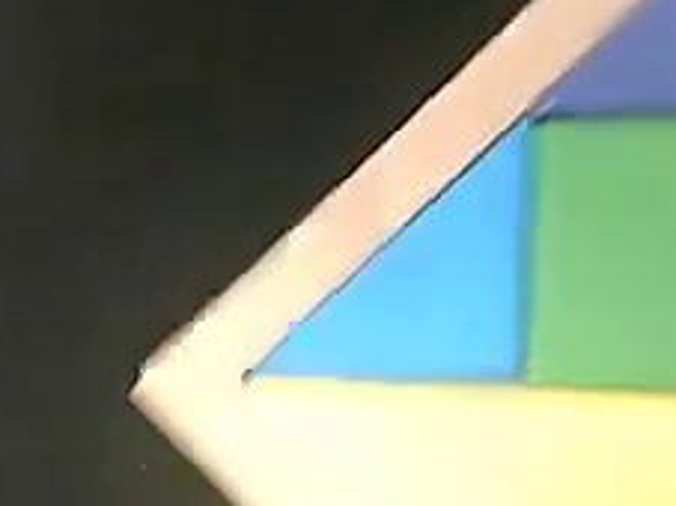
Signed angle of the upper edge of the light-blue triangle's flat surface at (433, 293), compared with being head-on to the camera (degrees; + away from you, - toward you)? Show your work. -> Normal (right, down, forward): x=0.04, y=-0.12, z=-0.99
Result: 5
